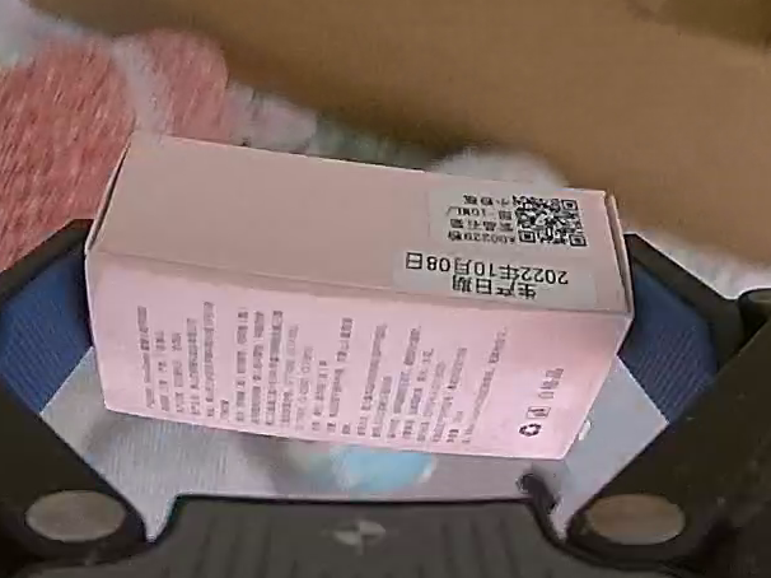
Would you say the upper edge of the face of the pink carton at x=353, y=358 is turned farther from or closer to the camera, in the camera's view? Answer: Closer
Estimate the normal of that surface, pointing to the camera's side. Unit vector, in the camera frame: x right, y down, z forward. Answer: x=0.01, y=0.64, z=-0.77
